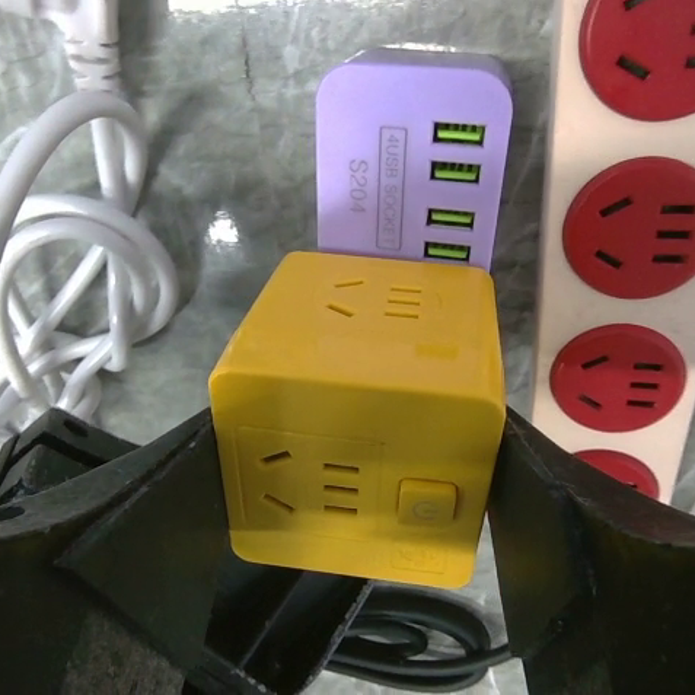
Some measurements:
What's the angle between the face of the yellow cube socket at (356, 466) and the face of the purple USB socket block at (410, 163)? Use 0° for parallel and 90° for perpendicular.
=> 4°
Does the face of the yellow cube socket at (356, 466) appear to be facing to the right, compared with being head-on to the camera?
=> No
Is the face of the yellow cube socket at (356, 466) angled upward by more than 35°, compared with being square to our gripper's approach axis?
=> No
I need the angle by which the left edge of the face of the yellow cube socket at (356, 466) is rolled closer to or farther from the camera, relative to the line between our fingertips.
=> 6° farther
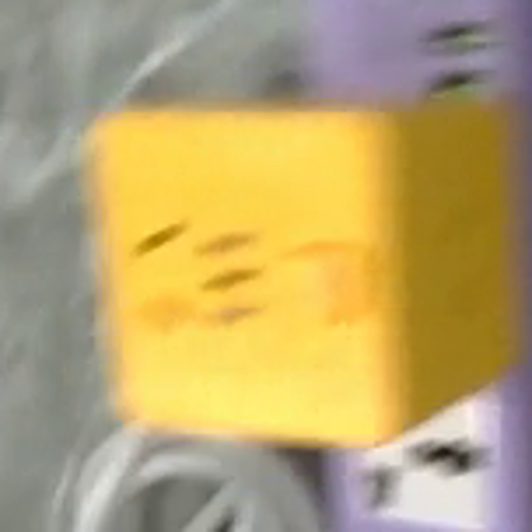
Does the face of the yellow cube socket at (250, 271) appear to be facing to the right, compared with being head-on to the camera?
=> No
